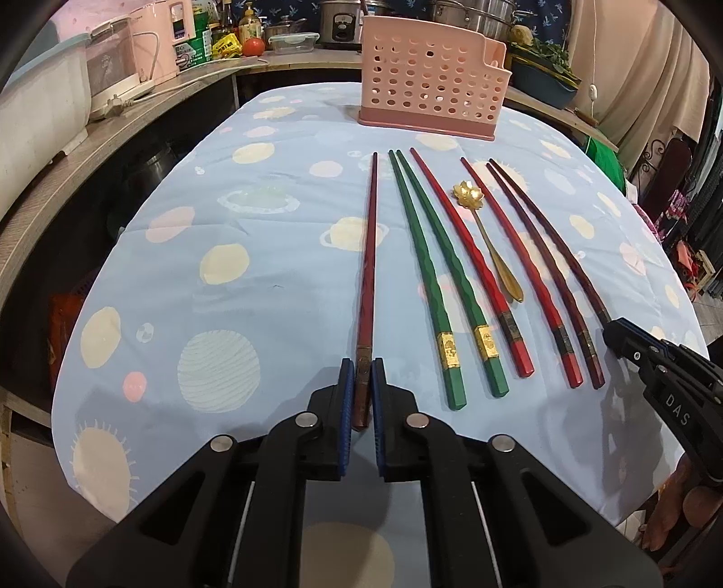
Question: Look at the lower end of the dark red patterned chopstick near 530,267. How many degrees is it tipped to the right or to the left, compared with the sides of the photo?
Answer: Right by 27°

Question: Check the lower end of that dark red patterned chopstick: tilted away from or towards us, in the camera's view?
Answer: Towards

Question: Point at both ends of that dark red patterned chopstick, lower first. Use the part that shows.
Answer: 577,386 and 461,157

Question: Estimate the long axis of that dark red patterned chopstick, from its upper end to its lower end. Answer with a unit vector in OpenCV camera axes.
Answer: x=0.09, y=0.82, z=-0.56

